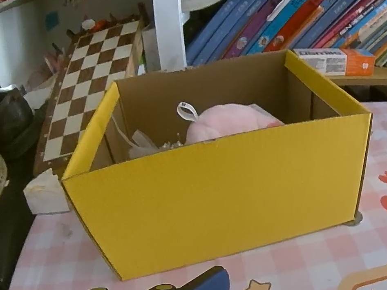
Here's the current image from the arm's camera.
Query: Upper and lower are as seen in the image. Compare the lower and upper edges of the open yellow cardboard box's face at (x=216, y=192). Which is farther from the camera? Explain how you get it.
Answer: Normal (right, down, forward): [0.07, 0.49, -0.87]
Result: the lower edge
